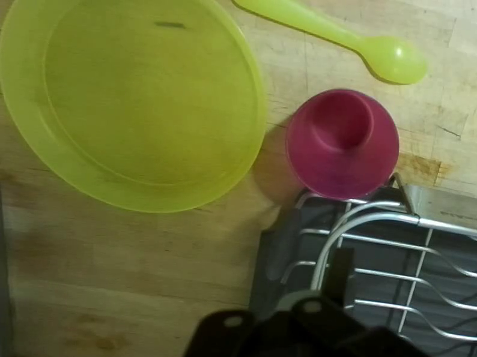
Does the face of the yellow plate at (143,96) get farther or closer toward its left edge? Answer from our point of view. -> farther
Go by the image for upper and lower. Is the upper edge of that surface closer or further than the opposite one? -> closer
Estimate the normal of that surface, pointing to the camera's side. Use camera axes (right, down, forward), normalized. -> [-0.19, 0.32, -0.93]
